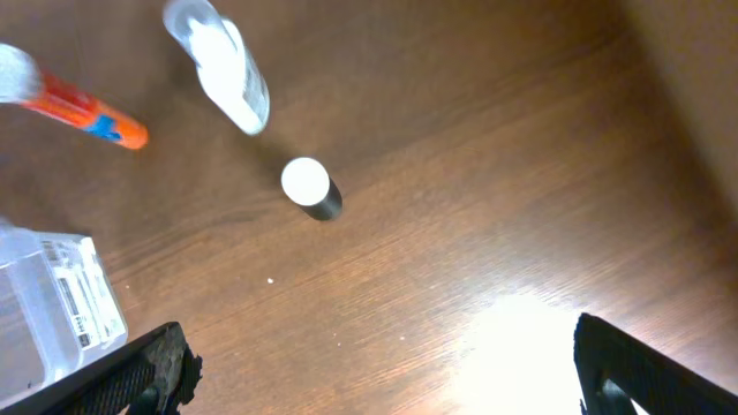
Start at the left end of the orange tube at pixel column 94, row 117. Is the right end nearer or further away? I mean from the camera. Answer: Further away
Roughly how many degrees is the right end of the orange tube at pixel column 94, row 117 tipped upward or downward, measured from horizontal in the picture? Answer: 25 degrees down
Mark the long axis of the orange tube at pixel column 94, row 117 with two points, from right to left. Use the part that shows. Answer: column 147, row 141 and column 31, row 87
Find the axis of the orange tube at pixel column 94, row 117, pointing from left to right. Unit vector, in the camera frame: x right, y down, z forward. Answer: x=-0.05, y=0.08, z=1.00
